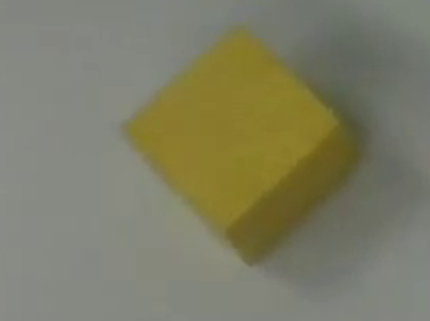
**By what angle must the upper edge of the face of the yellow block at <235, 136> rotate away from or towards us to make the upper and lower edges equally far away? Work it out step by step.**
Normal (right, down, forward): x=-0.17, y=-0.23, z=-0.96
Result: turn it 14° towards us

